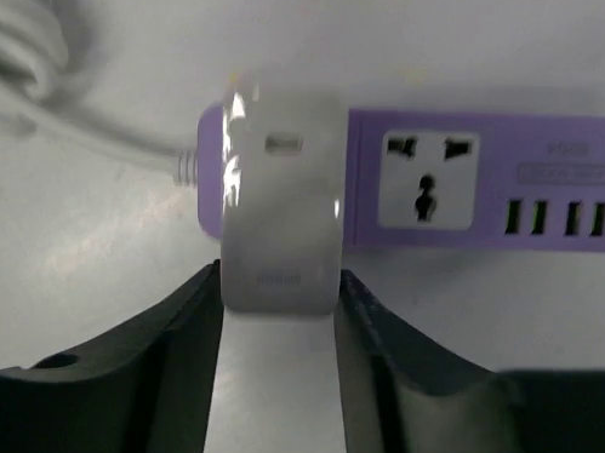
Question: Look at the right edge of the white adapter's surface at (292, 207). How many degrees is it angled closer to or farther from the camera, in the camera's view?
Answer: 5 deg farther

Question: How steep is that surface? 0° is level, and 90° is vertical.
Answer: 6 deg

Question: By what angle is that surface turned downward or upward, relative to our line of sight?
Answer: 8 deg down

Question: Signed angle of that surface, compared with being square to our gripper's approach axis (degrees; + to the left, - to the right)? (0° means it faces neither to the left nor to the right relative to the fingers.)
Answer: -8

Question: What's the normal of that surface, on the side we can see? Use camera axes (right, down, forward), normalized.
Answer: (0.10, 0.18, -0.98)

